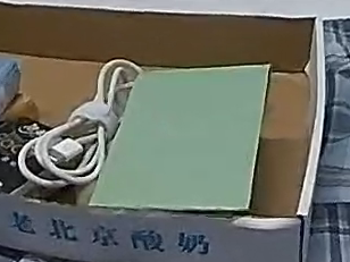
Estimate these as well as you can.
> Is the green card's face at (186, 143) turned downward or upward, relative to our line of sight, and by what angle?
Up by 45°.
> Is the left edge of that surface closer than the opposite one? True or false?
False.
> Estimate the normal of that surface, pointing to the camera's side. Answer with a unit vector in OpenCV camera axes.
x=-0.22, y=-0.71, z=-0.67
